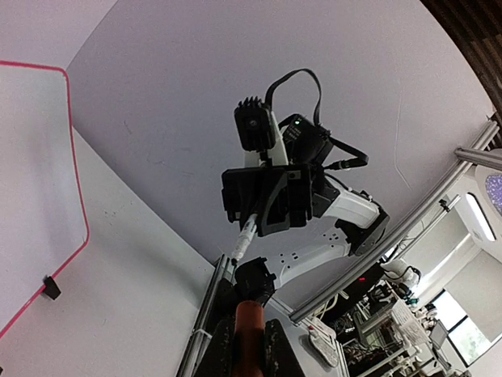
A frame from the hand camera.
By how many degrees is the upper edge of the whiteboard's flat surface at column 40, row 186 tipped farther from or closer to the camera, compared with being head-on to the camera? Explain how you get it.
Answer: Normal (right, down, forward): (1.00, -0.03, 0.01)
Result: 3 degrees farther
